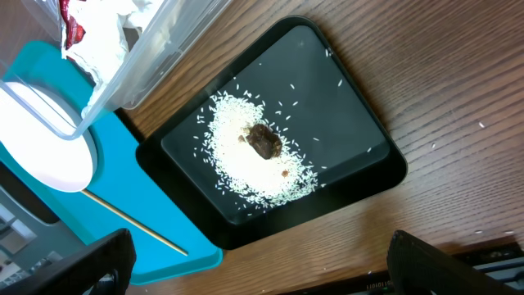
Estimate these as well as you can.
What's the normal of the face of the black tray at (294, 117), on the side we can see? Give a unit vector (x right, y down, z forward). [-0.27, 0.46, -0.85]
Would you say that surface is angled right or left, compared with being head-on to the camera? Left.
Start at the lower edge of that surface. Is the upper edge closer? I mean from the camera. Yep.
